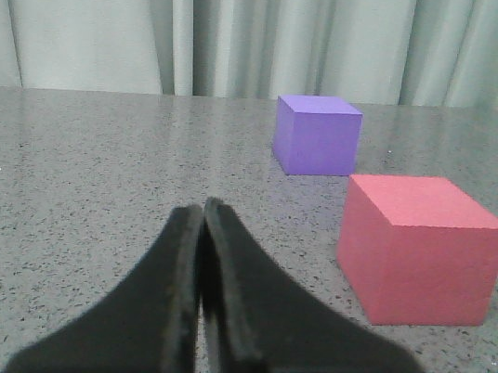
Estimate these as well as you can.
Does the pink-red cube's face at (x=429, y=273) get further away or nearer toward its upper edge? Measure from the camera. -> Nearer.
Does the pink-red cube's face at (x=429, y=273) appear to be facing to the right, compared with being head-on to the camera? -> Yes.
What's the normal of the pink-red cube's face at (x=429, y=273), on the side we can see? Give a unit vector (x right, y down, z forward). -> (0.11, 0.44, -0.89)
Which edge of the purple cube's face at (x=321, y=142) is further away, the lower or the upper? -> The lower edge.
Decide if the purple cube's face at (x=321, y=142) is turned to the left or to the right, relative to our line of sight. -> To the right.
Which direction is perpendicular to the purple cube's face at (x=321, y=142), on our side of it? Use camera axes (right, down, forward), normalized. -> (0.15, 0.45, -0.88)
